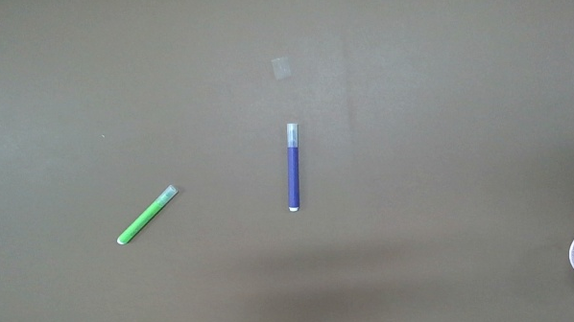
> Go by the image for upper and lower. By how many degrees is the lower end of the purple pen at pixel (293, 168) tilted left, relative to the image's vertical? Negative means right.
-2
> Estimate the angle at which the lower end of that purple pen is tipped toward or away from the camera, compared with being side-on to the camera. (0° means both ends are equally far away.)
1° away.
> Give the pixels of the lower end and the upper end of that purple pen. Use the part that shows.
(294, 211) and (292, 124)
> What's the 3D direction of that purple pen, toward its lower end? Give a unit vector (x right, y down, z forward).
[0.03, 1.00, -0.01]
